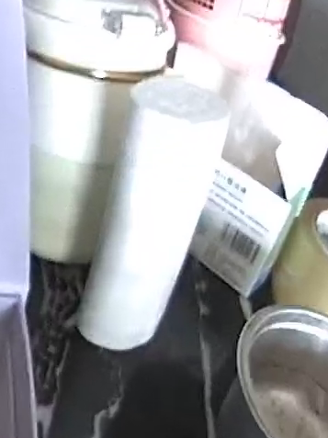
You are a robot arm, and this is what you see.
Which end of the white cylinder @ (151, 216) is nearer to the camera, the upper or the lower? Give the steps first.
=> Ends: upper (184, 79); lower (108, 349)
Axis, lower to upper (right, down, forward): x=0.27, y=-0.80, z=-0.54
Result: The upper end
